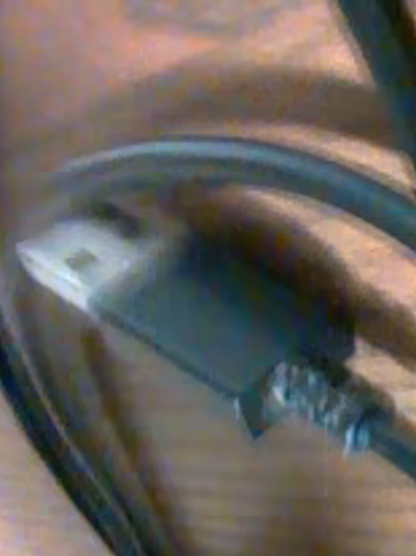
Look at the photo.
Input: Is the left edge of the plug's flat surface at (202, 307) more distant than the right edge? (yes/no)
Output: yes
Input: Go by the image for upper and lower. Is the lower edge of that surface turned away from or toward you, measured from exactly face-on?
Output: toward me
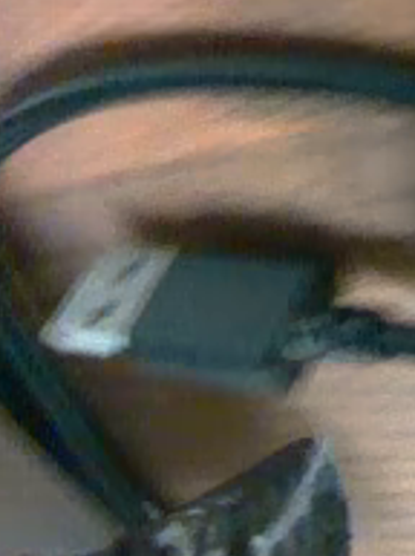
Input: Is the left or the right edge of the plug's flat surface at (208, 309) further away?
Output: the left edge
